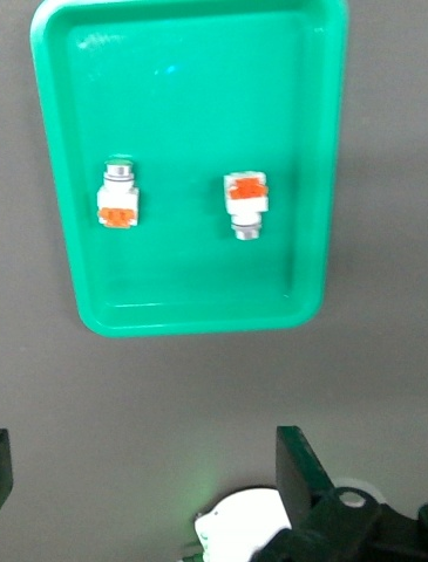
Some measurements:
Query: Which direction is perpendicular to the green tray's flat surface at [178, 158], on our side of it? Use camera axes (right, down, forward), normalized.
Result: (0.07, 0.43, -0.90)
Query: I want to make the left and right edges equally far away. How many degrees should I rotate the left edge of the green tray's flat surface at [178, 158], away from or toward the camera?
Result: 0°
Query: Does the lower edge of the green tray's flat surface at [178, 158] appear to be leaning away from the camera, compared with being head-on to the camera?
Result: yep
